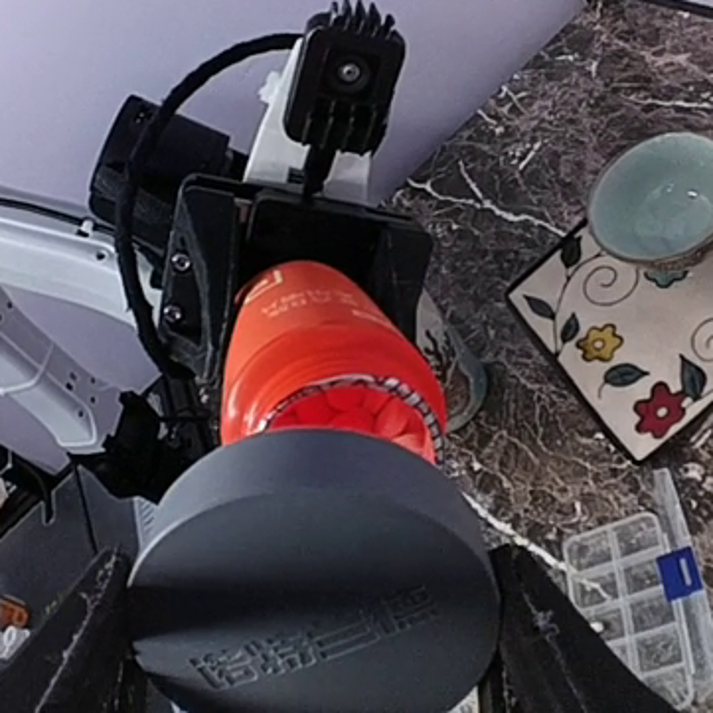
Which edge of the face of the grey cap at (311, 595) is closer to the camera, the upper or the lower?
The upper edge.

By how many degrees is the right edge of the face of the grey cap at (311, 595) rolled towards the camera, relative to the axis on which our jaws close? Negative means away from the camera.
0

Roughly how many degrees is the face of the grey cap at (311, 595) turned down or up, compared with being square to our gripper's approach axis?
24° up.

